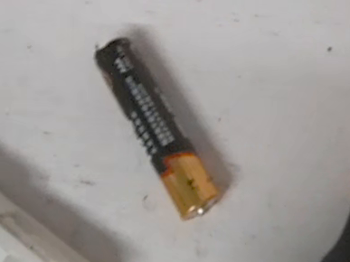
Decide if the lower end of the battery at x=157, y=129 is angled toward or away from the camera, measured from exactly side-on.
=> Toward.
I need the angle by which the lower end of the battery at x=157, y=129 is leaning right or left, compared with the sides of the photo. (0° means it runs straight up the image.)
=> 31 deg right.
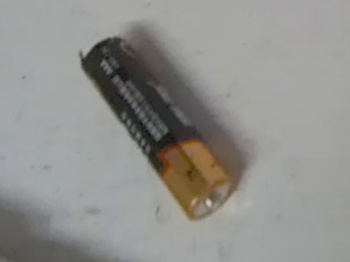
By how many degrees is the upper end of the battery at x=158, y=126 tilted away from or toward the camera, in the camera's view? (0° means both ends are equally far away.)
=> 30 deg away.
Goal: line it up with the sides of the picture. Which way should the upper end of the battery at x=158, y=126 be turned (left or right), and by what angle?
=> Turn it 36 deg right.
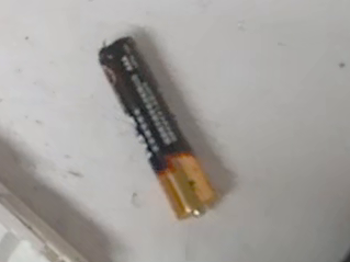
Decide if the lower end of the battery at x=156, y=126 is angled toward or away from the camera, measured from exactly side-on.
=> Toward.
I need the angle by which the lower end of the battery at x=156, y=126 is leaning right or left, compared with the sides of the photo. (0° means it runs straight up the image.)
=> 27 deg right.
